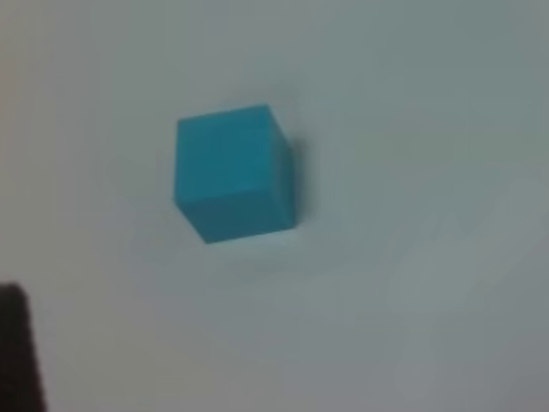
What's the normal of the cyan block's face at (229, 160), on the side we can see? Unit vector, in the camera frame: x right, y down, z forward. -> (-0.22, -0.48, -0.85)
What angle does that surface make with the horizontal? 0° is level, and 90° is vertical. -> 1 degree
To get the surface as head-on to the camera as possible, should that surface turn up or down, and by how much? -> turn it 33 degrees down
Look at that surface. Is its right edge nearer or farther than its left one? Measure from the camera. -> nearer
